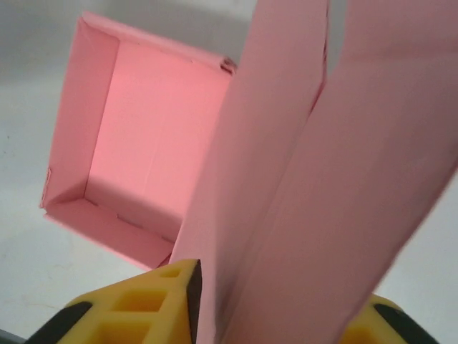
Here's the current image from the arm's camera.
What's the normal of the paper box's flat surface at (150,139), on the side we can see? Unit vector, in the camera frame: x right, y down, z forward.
[-0.27, 0.18, -0.95]
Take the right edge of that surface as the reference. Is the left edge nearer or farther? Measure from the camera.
farther
